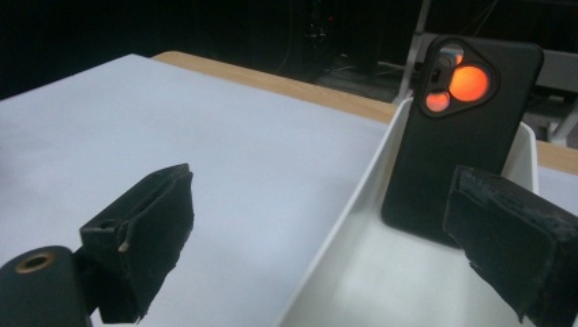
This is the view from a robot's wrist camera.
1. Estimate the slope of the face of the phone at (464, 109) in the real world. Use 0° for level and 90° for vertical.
69 degrees.
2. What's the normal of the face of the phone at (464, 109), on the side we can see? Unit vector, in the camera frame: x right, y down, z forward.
(-0.38, 0.27, -0.89)
